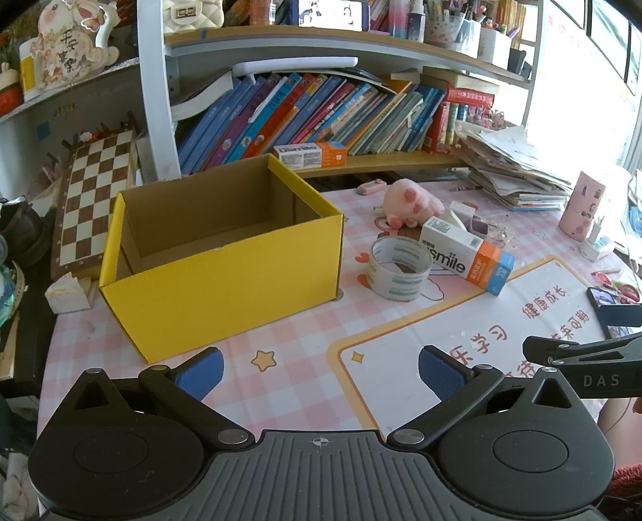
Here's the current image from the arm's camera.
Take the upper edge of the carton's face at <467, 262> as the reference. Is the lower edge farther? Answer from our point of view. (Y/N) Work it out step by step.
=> Normal (right, down, forward): [-0.65, 0.45, -0.61]
Result: Y
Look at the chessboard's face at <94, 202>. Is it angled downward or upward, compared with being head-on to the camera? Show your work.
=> Normal (right, down, forward): [0.20, -0.39, -0.90]
Result: Up.
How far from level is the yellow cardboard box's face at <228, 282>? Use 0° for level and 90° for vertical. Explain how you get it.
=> Normal (right, down, forward): [0.48, 0.57, -0.67]
Up: [0.04, -0.77, -0.63]
Result: 90°.
